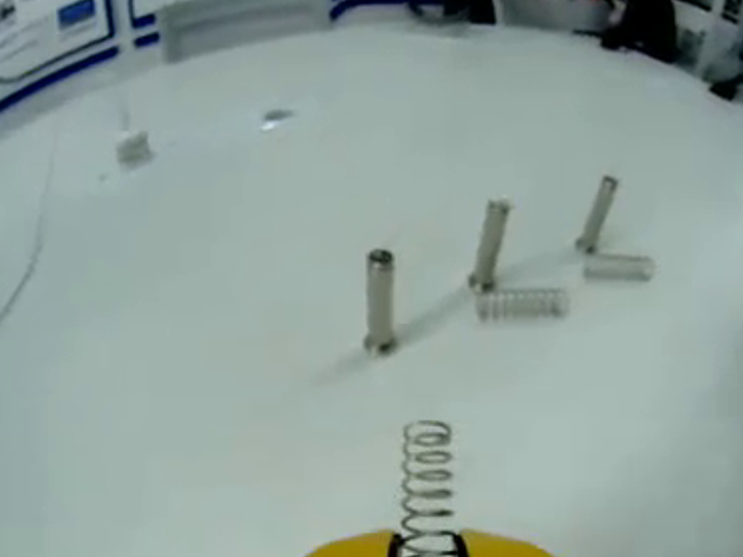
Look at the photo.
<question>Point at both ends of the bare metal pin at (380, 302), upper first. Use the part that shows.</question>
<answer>(380, 250) and (380, 354)</answer>
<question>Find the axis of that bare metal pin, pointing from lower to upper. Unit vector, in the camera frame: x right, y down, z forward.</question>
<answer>x=-0.02, y=-0.74, z=-0.68</answer>
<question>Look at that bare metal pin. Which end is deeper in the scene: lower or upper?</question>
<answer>Lower</answer>
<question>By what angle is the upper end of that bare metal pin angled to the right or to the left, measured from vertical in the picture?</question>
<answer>0 degrees</answer>
